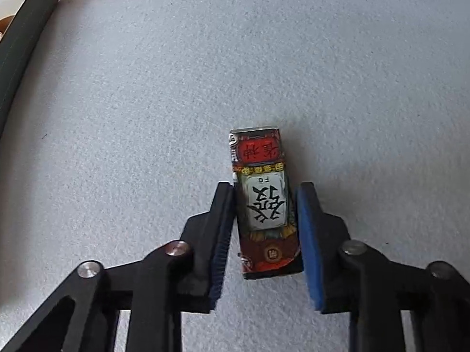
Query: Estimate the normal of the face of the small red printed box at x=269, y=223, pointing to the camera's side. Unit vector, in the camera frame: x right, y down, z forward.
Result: (-0.05, -0.24, -0.97)
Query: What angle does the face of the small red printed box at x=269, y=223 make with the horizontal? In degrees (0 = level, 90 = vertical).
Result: 7 degrees
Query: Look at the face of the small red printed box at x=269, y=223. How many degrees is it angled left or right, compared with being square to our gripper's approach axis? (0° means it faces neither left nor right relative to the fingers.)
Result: 2 degrees right
